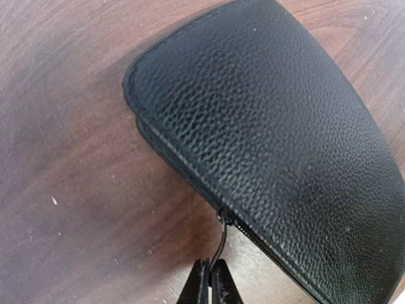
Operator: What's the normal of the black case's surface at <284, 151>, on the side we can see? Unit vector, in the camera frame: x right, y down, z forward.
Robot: (0.12, -0.09, -0.99)
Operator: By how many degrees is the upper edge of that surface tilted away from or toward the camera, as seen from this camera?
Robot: 6 degrees away from the camera
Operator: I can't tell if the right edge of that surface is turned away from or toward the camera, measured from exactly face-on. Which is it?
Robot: away from the camera
